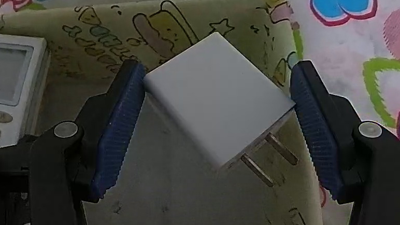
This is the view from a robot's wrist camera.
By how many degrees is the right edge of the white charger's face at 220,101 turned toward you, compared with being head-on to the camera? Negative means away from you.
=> -3
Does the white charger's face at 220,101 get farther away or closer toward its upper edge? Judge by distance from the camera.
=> farther away
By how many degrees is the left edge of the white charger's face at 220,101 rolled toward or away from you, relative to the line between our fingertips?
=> 2 degrees toward
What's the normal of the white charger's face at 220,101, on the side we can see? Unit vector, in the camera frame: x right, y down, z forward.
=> [0.00, -0.39, -0.92]
